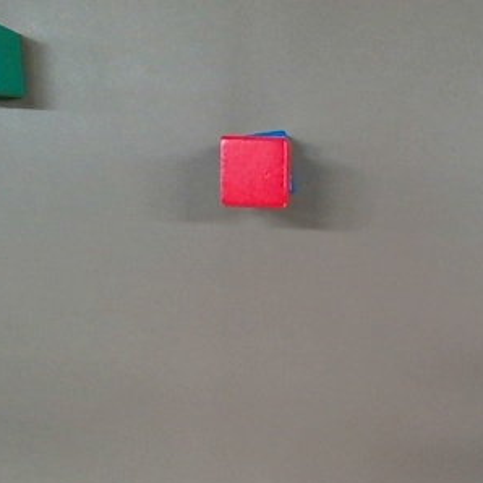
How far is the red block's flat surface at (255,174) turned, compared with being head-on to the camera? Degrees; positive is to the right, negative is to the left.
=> -9
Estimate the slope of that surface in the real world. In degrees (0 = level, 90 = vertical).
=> 10°
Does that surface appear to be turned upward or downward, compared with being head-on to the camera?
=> Down
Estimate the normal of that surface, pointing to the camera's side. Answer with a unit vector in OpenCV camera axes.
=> (-0.17, 0.24, -0.95)
